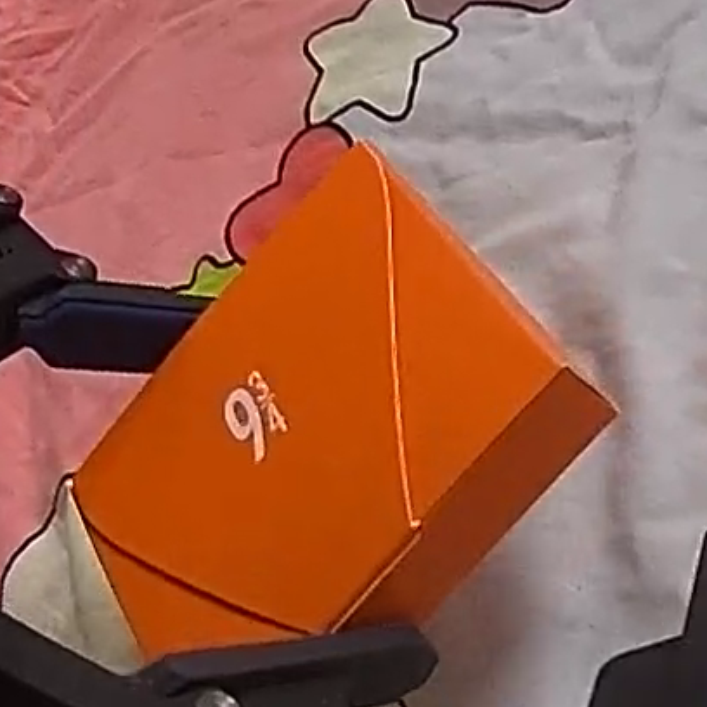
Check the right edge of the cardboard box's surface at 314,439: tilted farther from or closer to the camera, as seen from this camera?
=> closer to the camera
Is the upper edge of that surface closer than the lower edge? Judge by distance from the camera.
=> nope
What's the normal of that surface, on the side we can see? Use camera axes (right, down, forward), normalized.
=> x=-0.59, y=-0.34, z=-0.73
